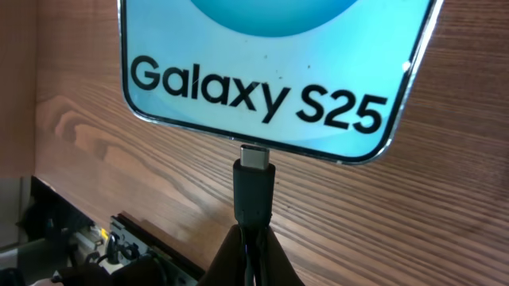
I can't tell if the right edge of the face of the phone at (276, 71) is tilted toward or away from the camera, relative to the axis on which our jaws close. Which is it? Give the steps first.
Normal (right, down, forward): [-0.20, 0.28, -0.94]
Line between the fingertips: [1.00, 0.01, 0.00]
Result: toward
